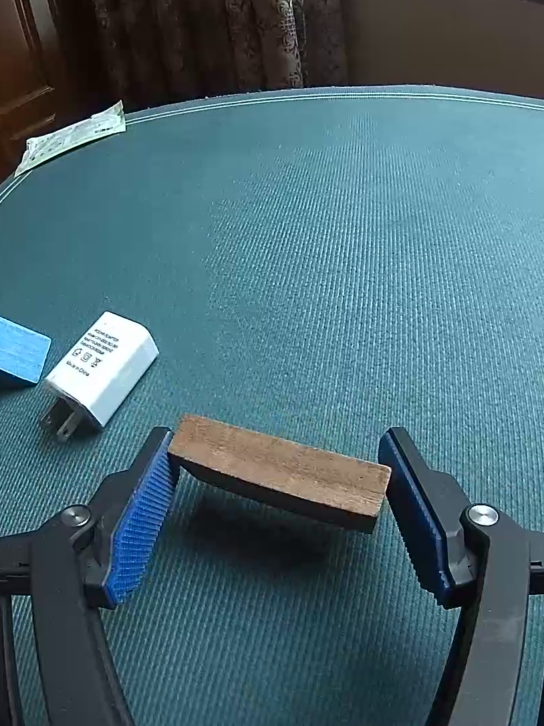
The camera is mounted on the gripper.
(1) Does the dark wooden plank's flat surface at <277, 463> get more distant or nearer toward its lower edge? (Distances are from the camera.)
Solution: nearer
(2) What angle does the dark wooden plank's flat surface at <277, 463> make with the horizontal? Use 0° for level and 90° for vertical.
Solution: 4°
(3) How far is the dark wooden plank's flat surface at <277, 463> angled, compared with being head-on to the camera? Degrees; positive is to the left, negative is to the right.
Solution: 11
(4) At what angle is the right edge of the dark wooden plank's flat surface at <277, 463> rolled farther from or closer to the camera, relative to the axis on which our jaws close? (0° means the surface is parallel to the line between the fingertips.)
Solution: 10° closer to the camera
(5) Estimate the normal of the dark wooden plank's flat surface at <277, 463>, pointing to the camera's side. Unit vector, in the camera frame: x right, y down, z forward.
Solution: [-0.20, -0.53, -0.82]
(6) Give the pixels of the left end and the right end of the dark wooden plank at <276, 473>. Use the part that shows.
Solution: <172, 436> and <383, 502>
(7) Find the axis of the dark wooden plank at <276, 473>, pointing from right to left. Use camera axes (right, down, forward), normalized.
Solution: [-0.91, -0.21, 0.35]
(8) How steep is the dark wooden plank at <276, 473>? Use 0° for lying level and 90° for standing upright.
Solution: 0°
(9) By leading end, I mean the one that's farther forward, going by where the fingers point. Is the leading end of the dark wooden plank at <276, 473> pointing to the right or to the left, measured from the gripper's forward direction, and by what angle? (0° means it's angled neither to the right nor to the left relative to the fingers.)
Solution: 68° to the left
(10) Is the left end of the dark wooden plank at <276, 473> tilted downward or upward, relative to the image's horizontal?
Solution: upward
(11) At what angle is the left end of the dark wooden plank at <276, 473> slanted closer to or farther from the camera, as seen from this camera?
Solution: 17° farther from the camera
